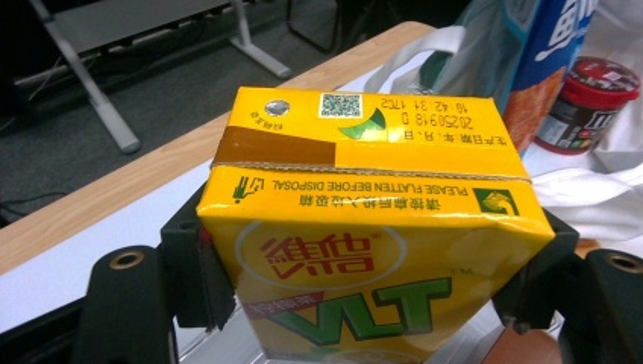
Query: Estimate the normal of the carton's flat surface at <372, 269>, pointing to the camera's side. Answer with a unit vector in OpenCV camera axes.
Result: [-0.05, 0.69, -0.72]
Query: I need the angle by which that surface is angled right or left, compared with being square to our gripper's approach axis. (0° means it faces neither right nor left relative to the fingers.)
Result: 3 deg left.
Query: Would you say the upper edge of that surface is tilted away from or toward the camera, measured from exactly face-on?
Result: Toward.
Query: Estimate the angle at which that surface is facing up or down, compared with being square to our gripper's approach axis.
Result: 26 deg down.
